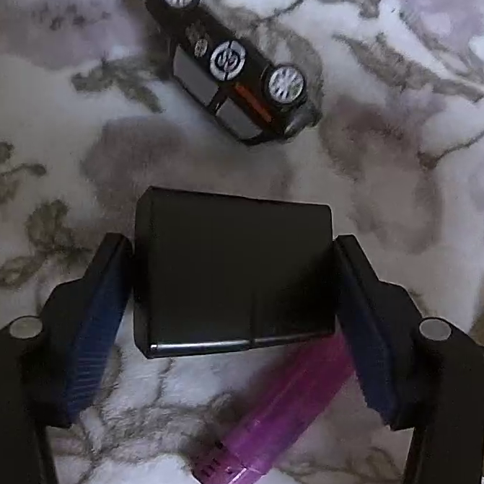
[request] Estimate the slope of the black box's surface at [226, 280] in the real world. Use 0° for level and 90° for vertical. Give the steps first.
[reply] Normal (right, down, forward): [0.33, -0.16, -0.93]
Up: [0.27, -0.10, -0.96]
Result: 5 degrees
